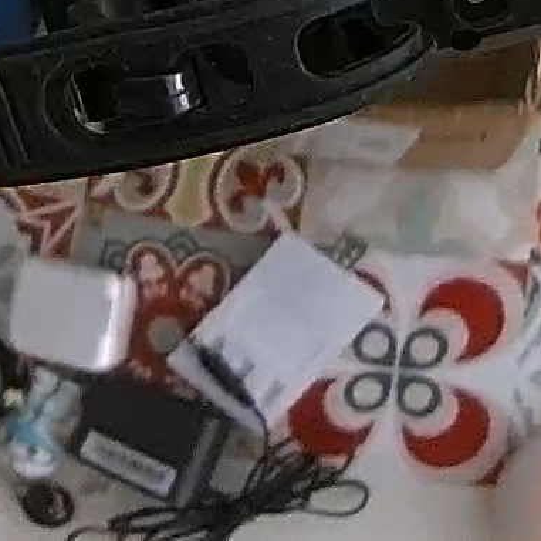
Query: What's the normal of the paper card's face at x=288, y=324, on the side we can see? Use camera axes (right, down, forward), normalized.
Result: x=-0.16, y=0.04, z=-0.99
